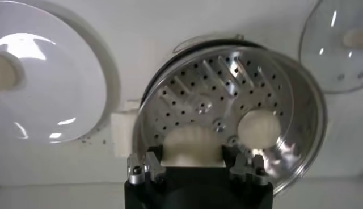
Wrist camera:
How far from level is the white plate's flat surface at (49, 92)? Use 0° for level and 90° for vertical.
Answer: 2°.
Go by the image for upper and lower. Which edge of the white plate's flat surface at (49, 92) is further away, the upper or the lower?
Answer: Lower.
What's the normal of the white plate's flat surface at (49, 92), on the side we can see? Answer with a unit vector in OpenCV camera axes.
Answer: x=0.05, y=0.41, z=-0.91
